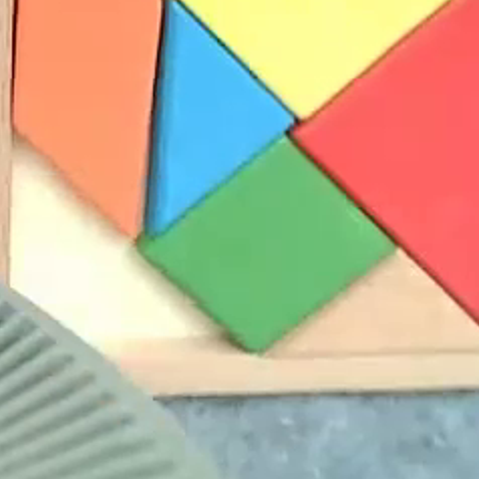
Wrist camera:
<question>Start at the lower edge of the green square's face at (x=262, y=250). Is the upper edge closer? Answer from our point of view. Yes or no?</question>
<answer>Yes.</answer>
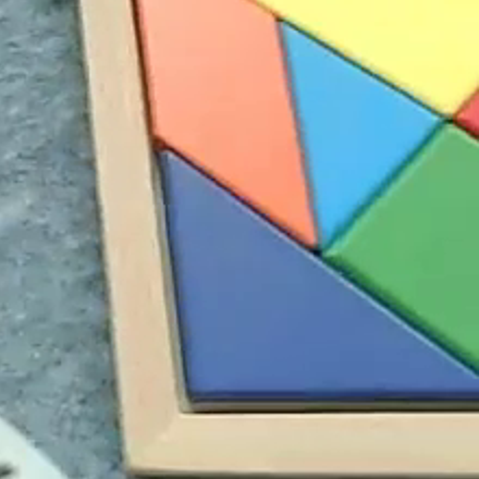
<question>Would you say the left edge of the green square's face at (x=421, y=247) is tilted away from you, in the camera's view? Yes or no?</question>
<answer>No.</answer>
